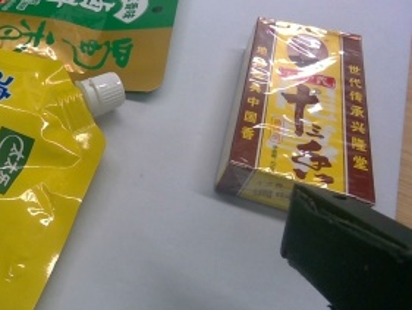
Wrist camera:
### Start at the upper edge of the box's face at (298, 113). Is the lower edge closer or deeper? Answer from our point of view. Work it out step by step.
Normal (right, down, forward): (0.24, -0.59, -0.77)
Result: closer

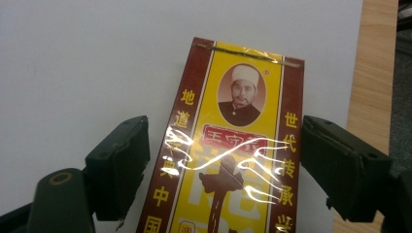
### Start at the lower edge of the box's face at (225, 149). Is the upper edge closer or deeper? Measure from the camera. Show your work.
Normal (right, down, forward): (0.05, -0.36, -0.93)
Result: deeper

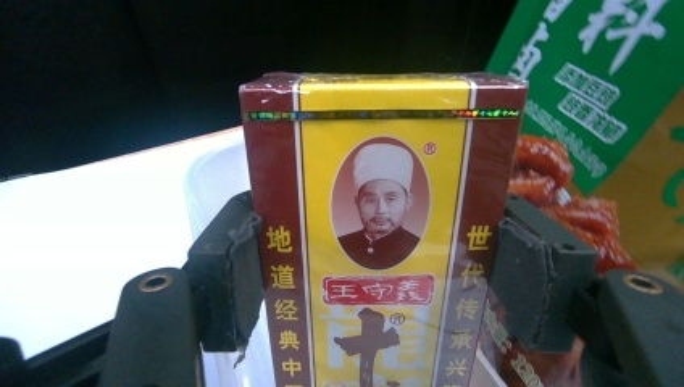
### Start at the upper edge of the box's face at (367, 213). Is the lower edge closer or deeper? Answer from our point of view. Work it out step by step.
Normal (right, down, forward): (-0.01, 0.32, -0.95)
Result: deeper

